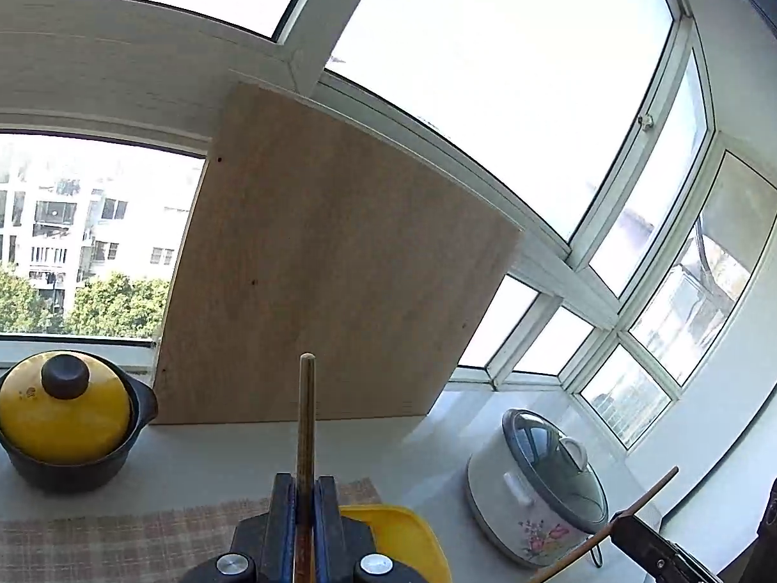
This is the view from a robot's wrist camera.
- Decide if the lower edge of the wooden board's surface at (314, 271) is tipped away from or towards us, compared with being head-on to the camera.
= Away
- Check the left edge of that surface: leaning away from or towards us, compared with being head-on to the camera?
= Towards
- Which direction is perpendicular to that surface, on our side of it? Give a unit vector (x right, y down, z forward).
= [0.59, 0.43, -0.68]
